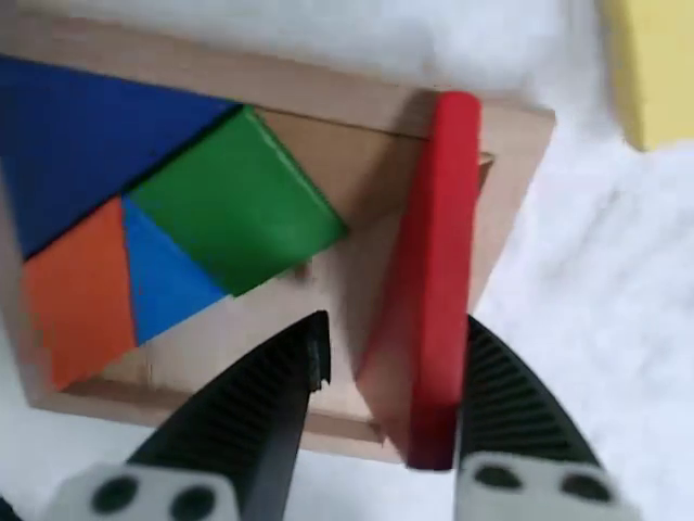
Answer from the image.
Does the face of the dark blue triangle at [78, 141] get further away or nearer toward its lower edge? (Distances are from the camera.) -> further away
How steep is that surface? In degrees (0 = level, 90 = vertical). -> 1°
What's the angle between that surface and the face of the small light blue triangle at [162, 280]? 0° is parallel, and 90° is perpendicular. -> 1°
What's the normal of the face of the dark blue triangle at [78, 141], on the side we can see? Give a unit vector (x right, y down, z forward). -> (-0.04, 0.54, -0.84)
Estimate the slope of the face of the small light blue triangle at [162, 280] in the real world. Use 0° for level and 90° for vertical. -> 2°
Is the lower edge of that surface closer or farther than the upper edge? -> farther
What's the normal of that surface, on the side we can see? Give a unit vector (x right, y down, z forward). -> (-0.05, 0.52, -0.85)
